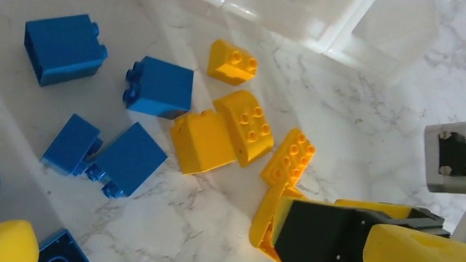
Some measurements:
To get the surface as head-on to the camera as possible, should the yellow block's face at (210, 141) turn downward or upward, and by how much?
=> Turn it downward by 11 degrees
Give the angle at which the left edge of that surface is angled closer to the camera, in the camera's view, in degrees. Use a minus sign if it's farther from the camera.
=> 31
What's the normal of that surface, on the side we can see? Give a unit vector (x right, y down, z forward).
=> (0.56, -0.19, -0.81)
